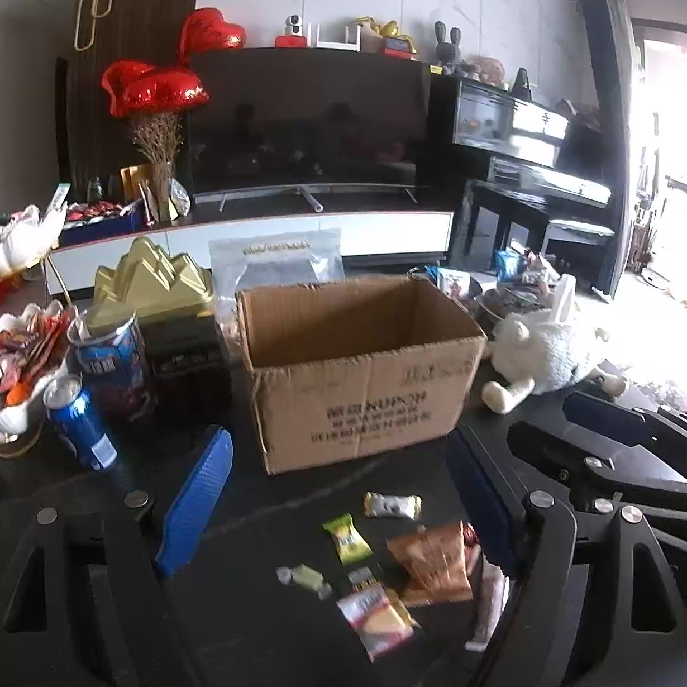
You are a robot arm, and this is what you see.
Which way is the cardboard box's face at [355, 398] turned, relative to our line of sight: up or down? down
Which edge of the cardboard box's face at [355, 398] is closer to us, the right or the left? the left edge
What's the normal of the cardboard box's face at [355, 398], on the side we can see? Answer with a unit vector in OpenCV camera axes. x=0.29, y=0.59, z=-0.75
